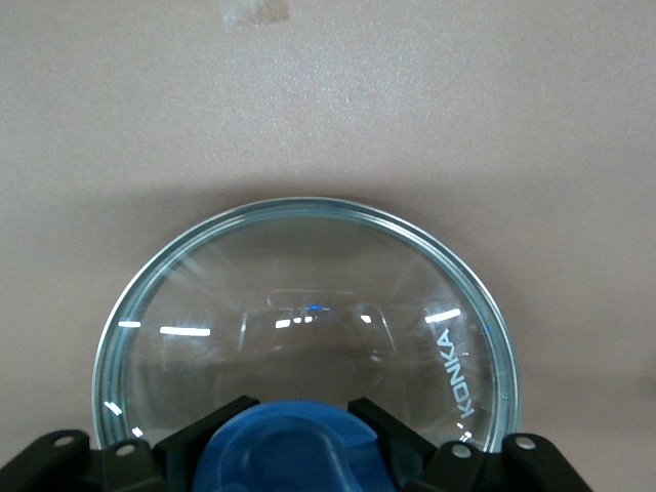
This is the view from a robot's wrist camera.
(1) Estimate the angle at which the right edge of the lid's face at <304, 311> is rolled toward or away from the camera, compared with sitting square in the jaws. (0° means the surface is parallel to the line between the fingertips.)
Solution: 2° away
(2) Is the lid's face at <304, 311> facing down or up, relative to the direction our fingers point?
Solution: down
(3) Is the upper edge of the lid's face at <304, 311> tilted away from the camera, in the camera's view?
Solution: no
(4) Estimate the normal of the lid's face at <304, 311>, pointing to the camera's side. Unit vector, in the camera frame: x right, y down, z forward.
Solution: [0.03, 0.23, -0.97]
